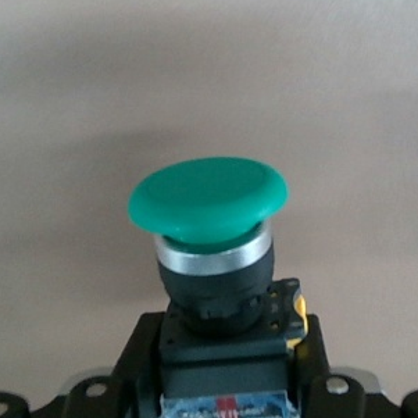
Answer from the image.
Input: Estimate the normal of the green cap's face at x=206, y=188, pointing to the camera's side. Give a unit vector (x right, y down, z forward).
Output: [-0.10, -0.85, -0.51]
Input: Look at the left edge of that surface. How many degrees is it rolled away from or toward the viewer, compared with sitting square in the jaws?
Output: 2° away
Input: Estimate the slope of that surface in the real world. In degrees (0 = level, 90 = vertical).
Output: 80°
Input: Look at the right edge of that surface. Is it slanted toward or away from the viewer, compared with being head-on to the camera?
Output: toward
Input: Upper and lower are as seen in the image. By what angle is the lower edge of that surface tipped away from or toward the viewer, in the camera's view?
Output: 61° toward
